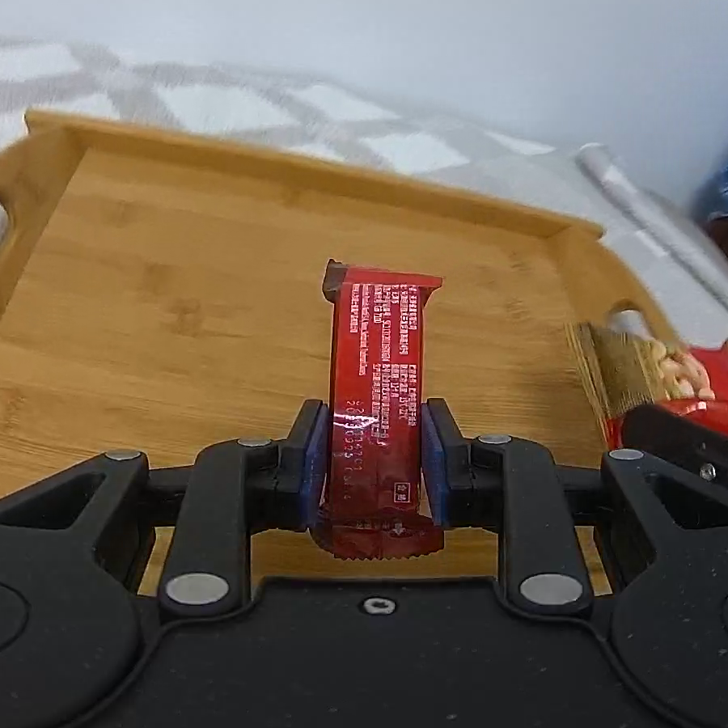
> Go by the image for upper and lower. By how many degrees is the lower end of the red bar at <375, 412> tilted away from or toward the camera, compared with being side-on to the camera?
Toward by 22 degrees.
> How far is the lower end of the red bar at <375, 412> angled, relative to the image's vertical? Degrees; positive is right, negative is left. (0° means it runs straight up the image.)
-1
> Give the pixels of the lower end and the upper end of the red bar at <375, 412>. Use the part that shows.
<372, 561> and <379, 263>
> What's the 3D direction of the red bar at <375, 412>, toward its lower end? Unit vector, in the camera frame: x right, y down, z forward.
[-0.03, 0.90, -0.43]
